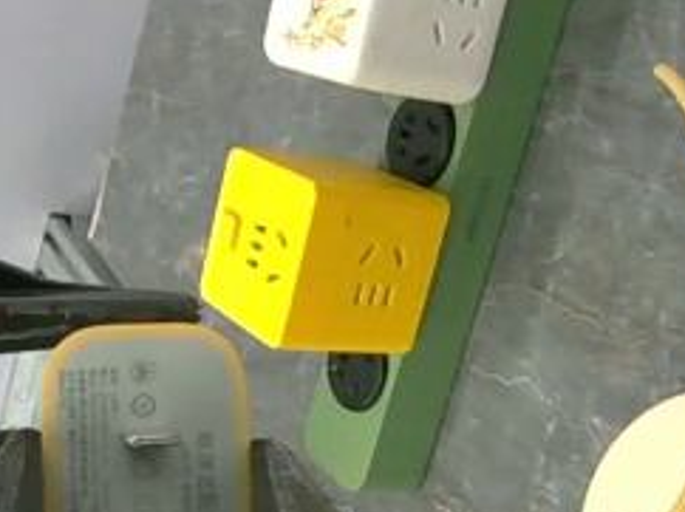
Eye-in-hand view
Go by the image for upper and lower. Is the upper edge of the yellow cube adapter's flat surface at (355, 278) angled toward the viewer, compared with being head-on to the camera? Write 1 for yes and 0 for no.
1

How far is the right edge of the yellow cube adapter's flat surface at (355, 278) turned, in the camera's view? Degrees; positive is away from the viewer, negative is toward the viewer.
36

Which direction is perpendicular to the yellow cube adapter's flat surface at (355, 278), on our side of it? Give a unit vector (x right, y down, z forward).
(0.55, 0.30, -0.77)

